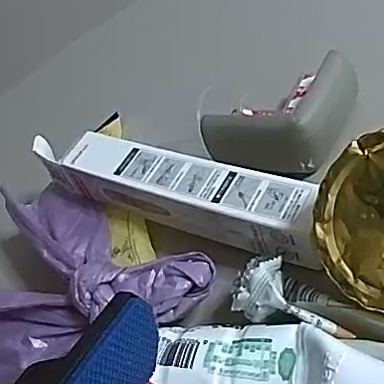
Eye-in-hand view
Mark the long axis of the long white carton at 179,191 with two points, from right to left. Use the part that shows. 328,232 and 32,146
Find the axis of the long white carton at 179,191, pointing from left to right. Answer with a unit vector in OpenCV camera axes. x=0.83, y=0.22, z=-0.52
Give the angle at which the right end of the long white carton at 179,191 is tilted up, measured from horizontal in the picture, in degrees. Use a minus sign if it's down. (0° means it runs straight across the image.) -16
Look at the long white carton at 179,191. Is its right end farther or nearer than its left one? nearer
